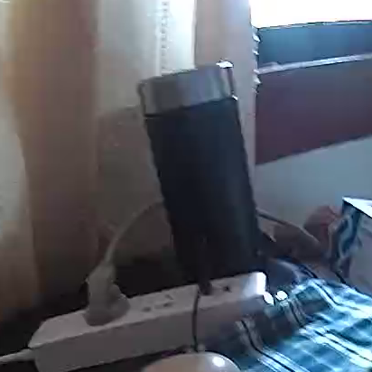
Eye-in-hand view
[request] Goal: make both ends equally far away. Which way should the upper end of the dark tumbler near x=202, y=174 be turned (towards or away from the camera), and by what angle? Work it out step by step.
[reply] Ends: upper x=184, y=69; lower x=222, y=279
Axis, lower to upper (right, down, forward): (-0.20, -0.96, -0.19)
Result: Turn it away from the camera by 11°
